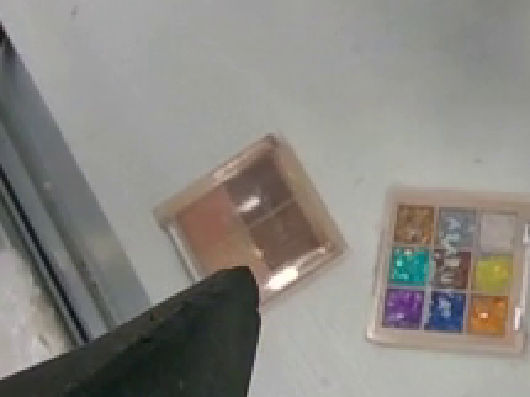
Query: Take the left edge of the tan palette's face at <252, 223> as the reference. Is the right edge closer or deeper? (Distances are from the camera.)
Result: Closer.
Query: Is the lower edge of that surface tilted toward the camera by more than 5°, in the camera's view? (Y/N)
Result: Y
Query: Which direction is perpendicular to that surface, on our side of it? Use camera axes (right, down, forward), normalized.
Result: [-0.38, -0.25, -0.89]
